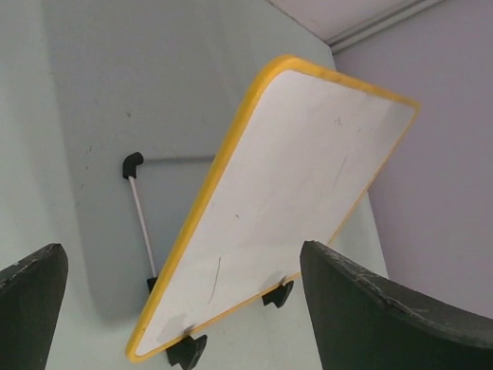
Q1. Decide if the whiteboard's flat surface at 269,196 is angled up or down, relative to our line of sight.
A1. Down.

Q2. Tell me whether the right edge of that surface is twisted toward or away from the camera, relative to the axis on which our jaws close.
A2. Away.

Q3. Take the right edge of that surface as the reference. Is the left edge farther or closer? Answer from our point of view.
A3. Closer.

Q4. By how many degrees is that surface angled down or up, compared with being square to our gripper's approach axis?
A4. 0 deg.

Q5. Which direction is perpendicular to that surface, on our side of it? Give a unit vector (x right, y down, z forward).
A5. (0.73, 0.55, -0.41)

